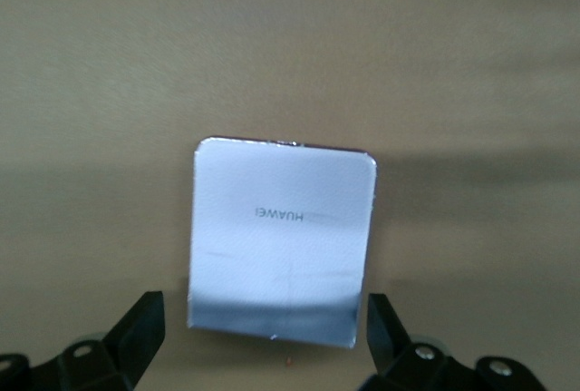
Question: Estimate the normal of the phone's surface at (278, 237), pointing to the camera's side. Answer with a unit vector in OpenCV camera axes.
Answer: x=-0.09, y=0.18, z=-0.98

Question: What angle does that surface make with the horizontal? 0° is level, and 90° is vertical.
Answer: 4°

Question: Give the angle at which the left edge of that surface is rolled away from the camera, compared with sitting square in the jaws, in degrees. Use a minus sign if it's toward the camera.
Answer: 5

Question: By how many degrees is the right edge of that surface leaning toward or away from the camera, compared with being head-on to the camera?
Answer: 7° toward the camera

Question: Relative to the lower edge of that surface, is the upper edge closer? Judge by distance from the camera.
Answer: yes

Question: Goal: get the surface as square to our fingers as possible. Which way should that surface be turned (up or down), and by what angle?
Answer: turn it 1° up

